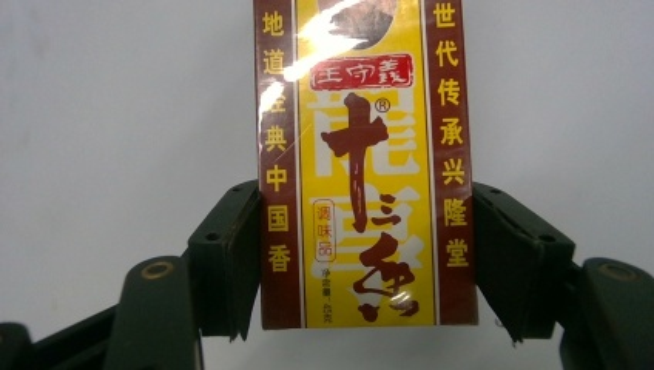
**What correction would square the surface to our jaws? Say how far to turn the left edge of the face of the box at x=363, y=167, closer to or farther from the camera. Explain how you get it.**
Normal (right, down, forward): x=-0.09, y=-0.05, z=-0.99
Line between the fingertips: x=1.00, y=0.00, z=0.00
Result: Turn it 5 degrees closer to the camera.

